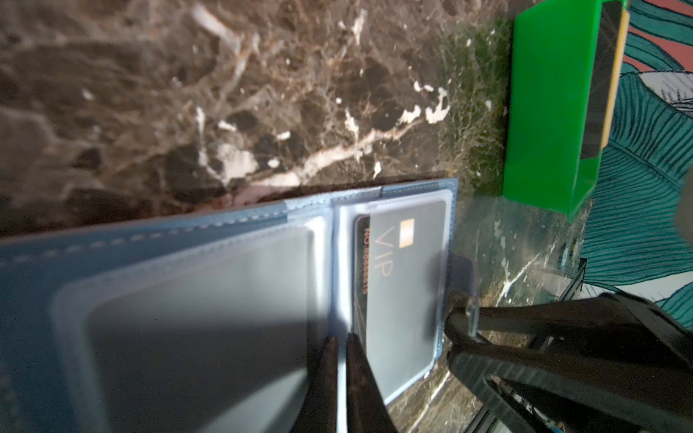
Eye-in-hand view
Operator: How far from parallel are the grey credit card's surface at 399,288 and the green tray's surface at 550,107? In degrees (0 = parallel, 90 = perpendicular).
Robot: 77 deg
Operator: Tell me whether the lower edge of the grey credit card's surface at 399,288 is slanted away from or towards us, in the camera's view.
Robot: away
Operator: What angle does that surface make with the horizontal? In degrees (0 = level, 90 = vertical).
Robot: 1 deg
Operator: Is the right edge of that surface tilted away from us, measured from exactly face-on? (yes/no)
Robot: yes
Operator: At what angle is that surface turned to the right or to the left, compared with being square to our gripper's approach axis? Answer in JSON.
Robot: {"direction": "right", "degrees": 36}
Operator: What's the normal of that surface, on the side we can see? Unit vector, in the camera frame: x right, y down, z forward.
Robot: [0.61, 0.19, -0.77]
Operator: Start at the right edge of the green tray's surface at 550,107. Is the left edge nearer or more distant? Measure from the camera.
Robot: more distant
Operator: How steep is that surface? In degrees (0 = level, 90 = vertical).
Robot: 76 deg
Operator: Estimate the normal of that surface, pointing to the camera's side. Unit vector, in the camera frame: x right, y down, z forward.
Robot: [-0.90, 0.23, -0.37]
